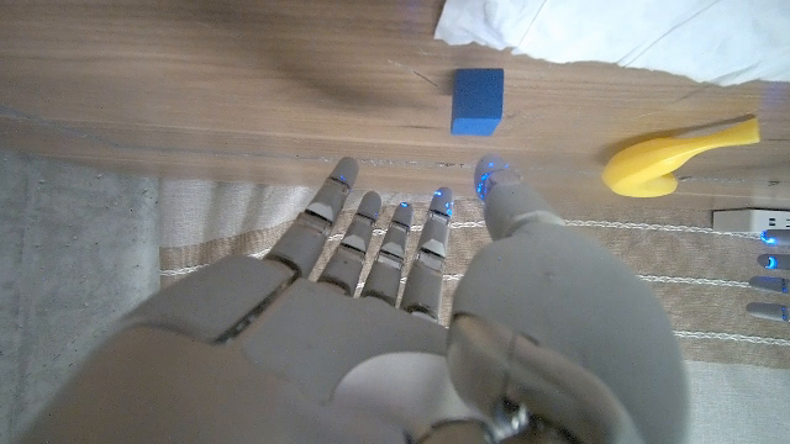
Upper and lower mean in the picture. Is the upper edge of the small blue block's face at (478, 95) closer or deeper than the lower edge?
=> deeper
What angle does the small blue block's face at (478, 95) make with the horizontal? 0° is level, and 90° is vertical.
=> 85°
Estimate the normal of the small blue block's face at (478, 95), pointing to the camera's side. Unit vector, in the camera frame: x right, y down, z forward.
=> (-0.20, -0.13, -0.97)
